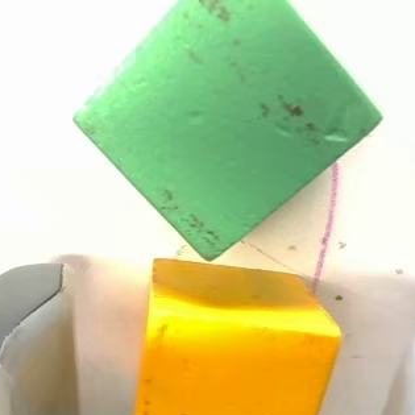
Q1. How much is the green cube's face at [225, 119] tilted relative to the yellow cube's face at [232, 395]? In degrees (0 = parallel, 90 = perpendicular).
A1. 2°.

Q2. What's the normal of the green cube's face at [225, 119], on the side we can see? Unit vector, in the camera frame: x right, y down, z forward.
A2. x=0.06, y=0.21, z=-0.97

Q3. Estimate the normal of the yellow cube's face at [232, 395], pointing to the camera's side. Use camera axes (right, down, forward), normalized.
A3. x=0.06, y=0.18, z=-0.98

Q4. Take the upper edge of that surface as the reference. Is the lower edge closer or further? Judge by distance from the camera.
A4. Further.

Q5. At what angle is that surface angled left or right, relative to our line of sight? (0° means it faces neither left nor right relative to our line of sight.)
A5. 6° right.

